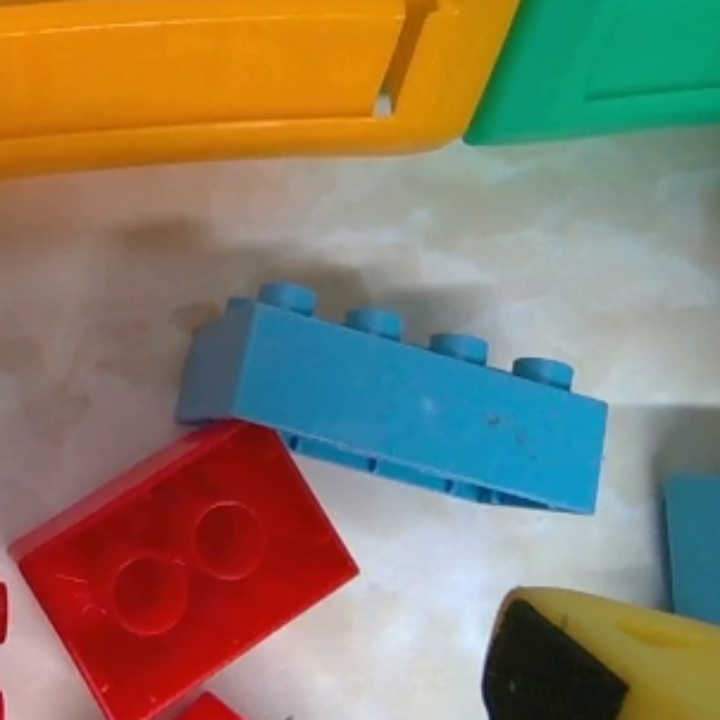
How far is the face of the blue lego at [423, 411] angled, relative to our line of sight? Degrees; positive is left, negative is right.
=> -30
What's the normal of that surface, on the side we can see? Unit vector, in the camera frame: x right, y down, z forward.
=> [0.45, -0.08, -0.89]
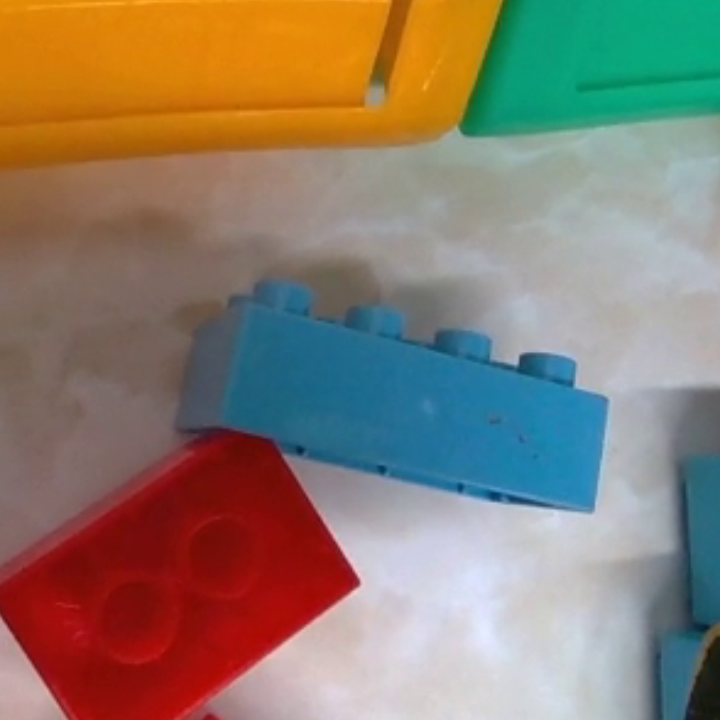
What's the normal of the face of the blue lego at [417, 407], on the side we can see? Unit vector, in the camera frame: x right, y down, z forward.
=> [0.38, -0.07, -0.92]
